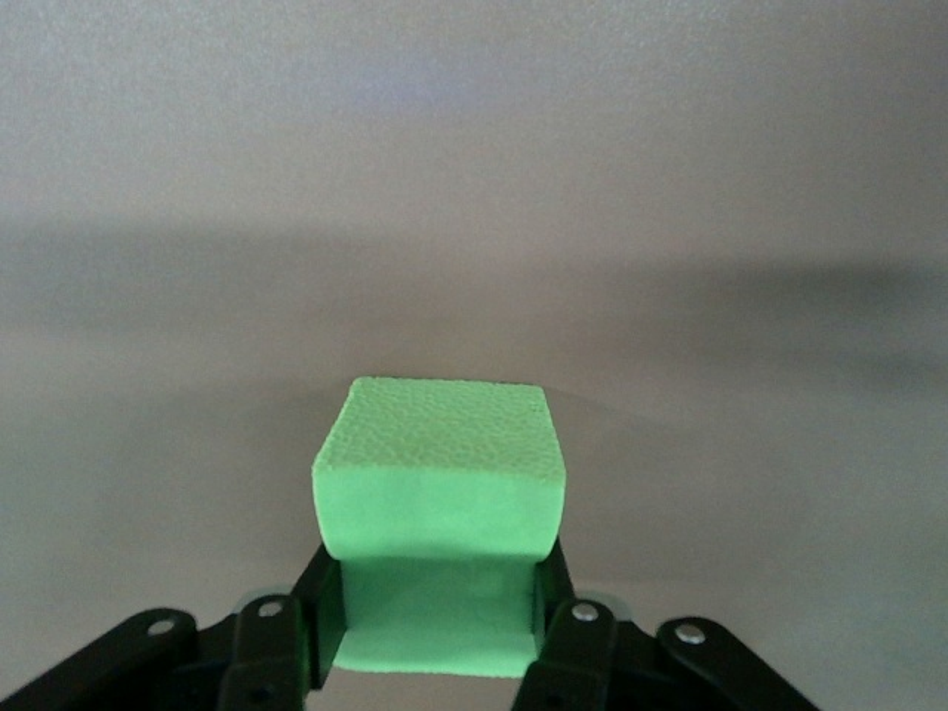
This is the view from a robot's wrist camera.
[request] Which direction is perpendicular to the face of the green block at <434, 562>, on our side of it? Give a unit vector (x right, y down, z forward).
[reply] [-0.02, 0.26, -0.97]
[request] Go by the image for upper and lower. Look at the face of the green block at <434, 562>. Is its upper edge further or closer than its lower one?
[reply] Closer
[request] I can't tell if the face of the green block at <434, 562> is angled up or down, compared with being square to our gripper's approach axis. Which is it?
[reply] Down
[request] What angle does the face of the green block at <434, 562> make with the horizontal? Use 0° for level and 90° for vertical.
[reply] 5 deg
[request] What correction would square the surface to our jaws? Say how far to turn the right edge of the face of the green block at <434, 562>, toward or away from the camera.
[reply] Turn it away from the camera by 1 deg
